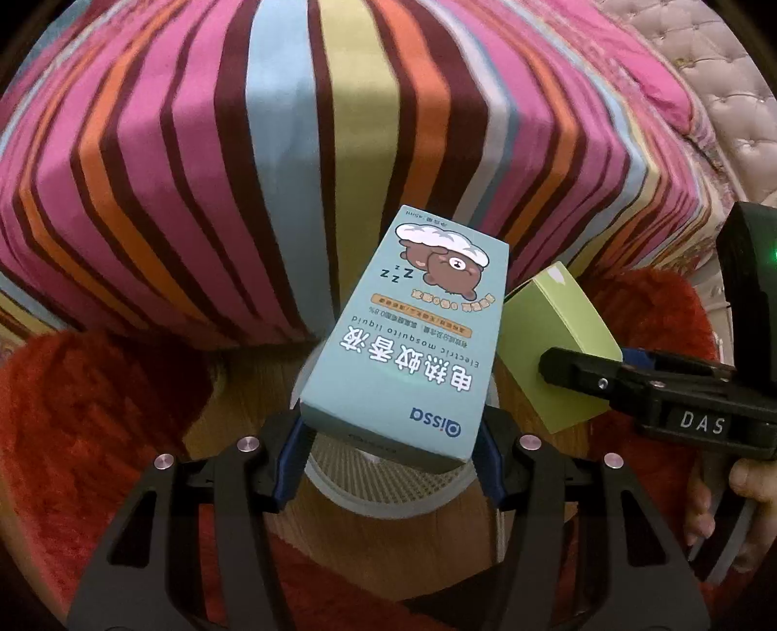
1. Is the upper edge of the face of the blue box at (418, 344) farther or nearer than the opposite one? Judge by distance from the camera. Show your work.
Normal (right, down, forward): [0.08, -0.50, -0.86]
Result: Farther.
